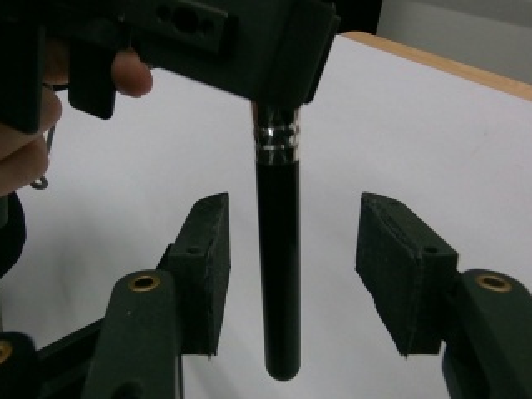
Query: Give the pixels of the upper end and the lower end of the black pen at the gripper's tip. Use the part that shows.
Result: (276, 103) and (283, 379)
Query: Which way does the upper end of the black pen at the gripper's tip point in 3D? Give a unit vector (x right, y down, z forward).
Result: (-0.04, -0.92, -0.39)
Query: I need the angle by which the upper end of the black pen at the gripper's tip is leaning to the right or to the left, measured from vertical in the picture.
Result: To the left by 1 degree.
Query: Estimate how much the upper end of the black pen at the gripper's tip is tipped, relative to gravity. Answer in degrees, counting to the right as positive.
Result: -1
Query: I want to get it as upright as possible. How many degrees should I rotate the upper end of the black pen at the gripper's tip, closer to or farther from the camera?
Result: Turn it closer to the camera by 18 degrees.
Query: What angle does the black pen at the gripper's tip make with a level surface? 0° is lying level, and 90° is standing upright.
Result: 72 degrees.
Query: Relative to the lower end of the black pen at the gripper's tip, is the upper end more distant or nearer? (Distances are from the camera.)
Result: Nearer.
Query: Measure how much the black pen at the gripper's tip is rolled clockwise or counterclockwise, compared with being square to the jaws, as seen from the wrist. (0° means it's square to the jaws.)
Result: Counterclockwise by 3 degrees.
